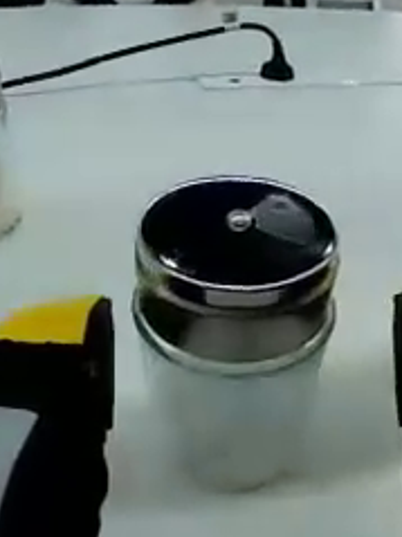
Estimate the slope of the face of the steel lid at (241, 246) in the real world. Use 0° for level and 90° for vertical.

5 degrees

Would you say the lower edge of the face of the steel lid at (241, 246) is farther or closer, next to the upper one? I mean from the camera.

closer

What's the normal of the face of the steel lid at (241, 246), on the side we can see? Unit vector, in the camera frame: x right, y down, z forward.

[0.00, -0.72, -0.70]

